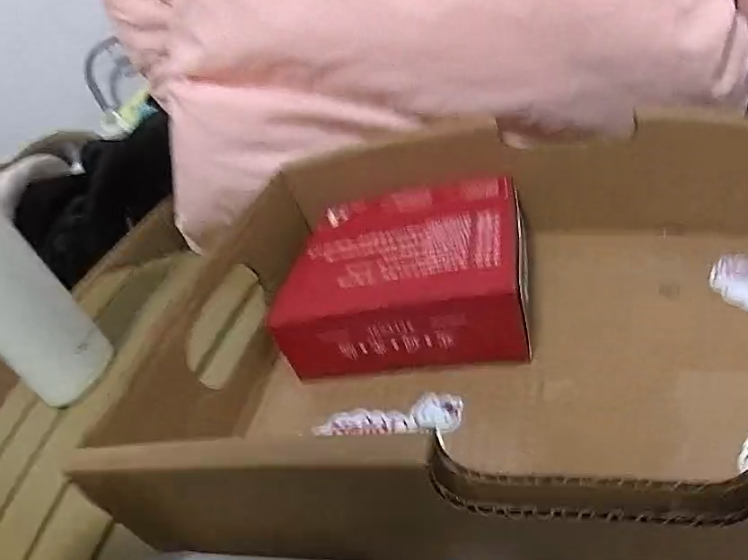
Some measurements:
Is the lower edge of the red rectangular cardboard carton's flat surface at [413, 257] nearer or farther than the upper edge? Nearer.
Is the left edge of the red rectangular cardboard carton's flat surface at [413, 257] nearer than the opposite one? No.
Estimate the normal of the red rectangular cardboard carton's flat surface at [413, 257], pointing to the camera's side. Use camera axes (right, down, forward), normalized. (-0.33, -0.79, -0.51)
